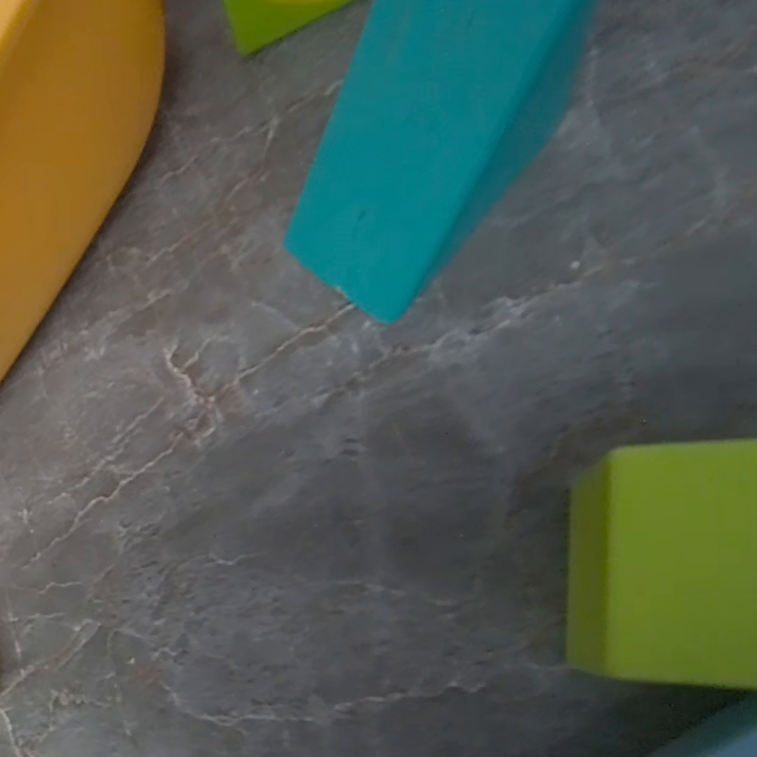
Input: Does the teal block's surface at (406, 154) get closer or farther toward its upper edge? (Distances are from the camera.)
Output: closer
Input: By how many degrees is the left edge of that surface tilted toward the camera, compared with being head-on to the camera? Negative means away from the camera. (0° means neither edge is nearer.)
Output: -27
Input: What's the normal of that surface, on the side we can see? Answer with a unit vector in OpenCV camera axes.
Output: x=-0.48, y=0.31, z=-0.82
